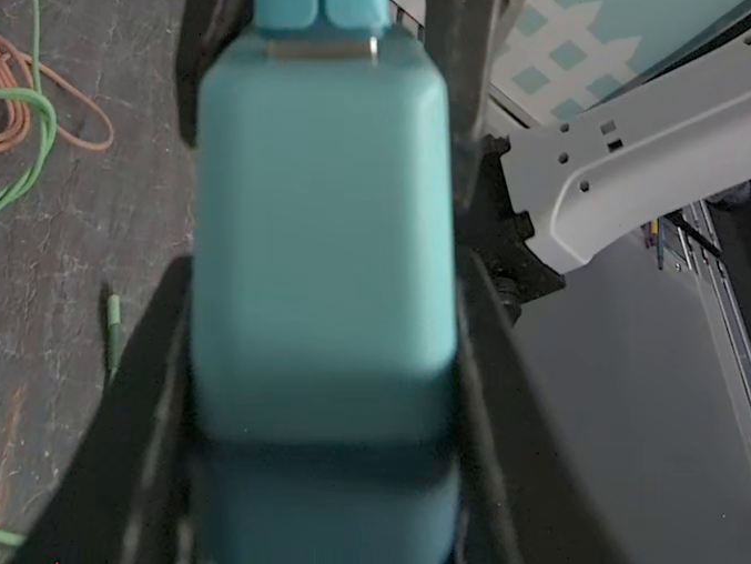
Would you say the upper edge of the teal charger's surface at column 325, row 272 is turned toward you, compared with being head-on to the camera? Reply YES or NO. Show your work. Normal (right, down, forward): [0.06, 0.28, -0.96]
Result: YES
